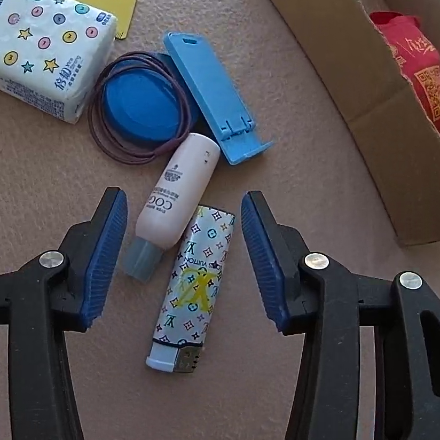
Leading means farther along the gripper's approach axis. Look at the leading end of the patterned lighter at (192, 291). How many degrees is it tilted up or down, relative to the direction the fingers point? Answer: Up by 45°
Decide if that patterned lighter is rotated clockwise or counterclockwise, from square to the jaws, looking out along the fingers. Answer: Clockwise
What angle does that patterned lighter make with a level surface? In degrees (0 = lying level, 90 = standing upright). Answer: 1°
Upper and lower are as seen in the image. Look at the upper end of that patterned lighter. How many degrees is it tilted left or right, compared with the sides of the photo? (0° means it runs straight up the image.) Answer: Right by 15°
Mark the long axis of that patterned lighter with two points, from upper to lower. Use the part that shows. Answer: (213, 207) and (168, 373)
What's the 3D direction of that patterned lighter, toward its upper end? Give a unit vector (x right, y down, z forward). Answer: [0.21, -0.95, 0.21]
